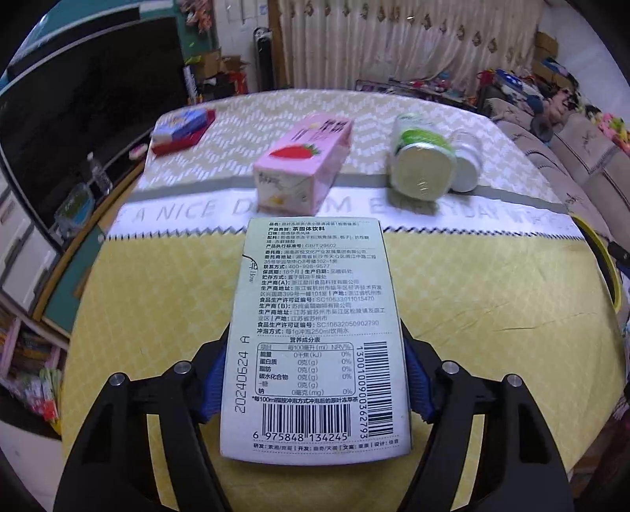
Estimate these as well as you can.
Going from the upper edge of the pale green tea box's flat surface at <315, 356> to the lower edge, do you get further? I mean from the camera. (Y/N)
N
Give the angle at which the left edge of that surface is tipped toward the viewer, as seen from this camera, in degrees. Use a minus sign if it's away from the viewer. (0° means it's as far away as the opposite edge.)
0
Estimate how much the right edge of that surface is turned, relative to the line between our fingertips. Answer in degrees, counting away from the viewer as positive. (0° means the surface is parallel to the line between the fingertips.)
-1
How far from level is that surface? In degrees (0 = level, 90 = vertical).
3°
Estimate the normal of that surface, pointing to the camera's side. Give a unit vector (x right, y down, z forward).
[0.00, -0.63, -0.77]
